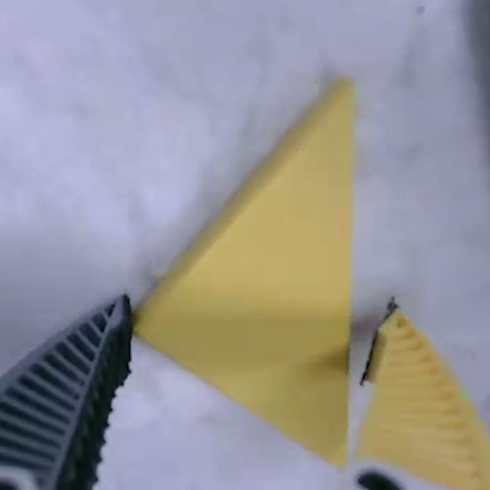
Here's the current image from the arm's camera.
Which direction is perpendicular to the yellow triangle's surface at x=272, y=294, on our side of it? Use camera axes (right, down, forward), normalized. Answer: [0.15, 0.37, -0.92]
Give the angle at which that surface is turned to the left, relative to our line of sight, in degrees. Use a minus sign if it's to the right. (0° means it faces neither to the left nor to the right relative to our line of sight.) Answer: -12
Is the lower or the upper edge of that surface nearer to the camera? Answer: upper
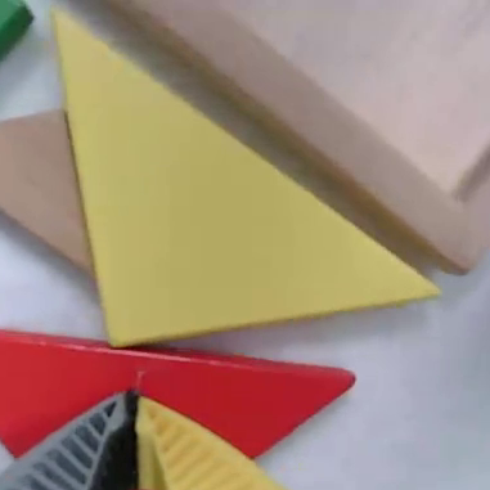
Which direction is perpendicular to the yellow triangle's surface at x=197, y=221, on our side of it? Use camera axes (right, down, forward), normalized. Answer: [0.06, -0.05, -1.00]
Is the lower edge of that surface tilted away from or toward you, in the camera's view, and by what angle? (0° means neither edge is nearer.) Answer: 5° toward
